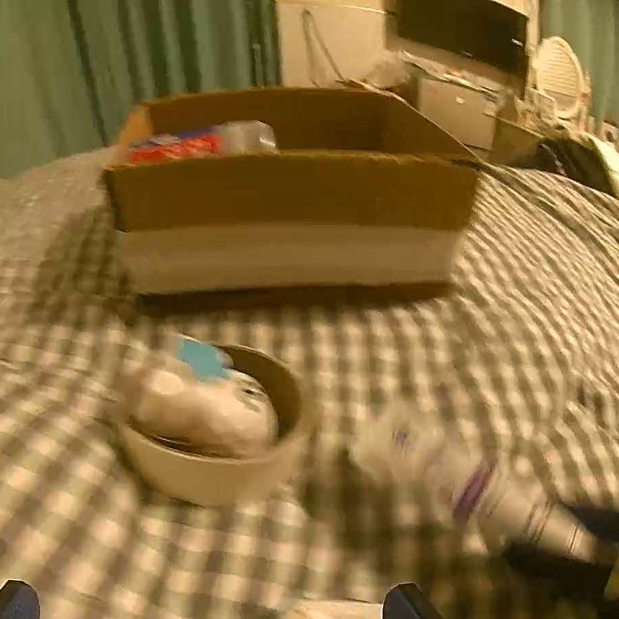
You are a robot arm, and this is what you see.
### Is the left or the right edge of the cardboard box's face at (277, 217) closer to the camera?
Left.

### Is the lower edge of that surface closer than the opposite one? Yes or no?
No.

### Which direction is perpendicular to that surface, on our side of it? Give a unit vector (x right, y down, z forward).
[0.17, 0.62, -0.76]

